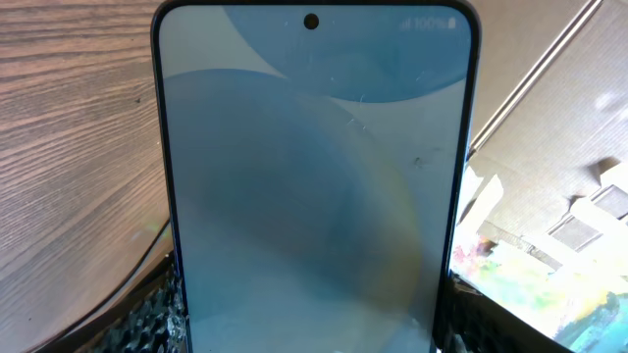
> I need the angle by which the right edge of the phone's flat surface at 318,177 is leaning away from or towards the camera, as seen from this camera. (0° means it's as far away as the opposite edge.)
Towards the camera by 1 degree
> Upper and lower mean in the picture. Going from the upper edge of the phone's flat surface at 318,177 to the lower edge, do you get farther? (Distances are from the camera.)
Yes
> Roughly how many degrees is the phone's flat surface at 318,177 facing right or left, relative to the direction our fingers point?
Left by 2 degrees
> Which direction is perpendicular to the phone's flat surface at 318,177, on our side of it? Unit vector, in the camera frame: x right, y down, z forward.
[-0.03, 0.28, -0.96]
